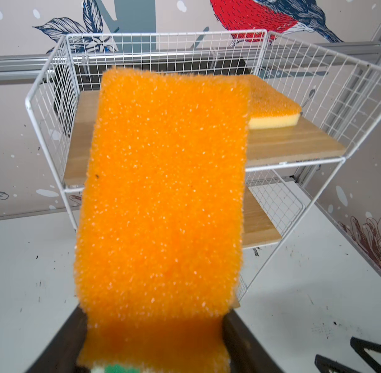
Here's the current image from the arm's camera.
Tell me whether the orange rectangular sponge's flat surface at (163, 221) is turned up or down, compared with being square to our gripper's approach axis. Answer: up
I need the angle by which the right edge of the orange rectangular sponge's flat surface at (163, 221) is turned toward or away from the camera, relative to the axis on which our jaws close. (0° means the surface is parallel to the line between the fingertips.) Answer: 0°
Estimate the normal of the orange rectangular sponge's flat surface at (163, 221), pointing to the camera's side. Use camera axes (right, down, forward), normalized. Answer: x=0.18, y=-0.13, z=-0.97
